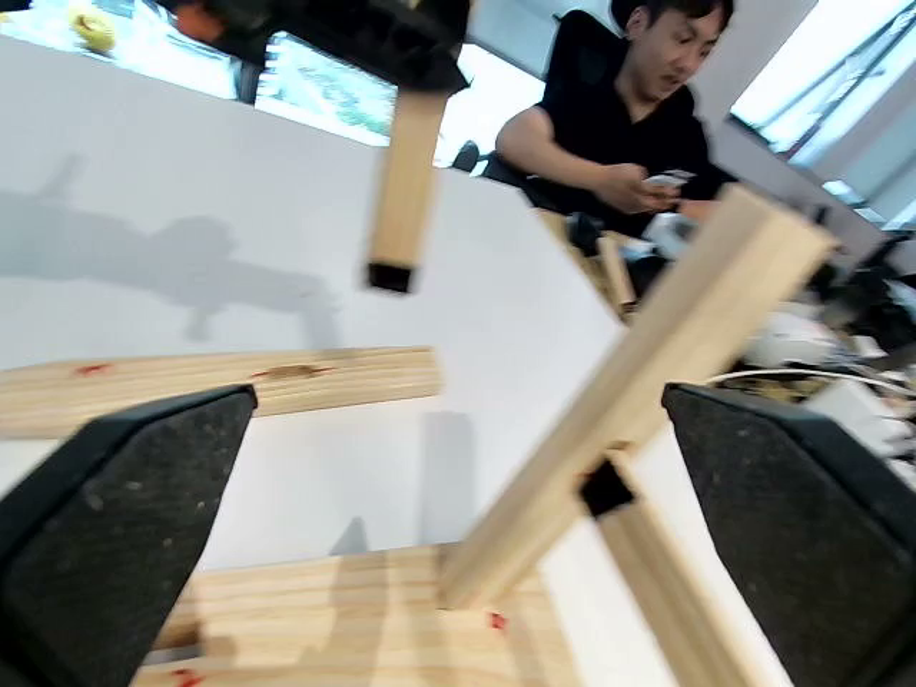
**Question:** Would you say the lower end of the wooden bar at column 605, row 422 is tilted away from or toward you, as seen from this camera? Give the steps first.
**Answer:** Ends: lower column 447, row 608; upper column 787, row 209
Axis, upper to lower (right, down, forward): (-0.46, 0.80, 0.40)
Result: Away

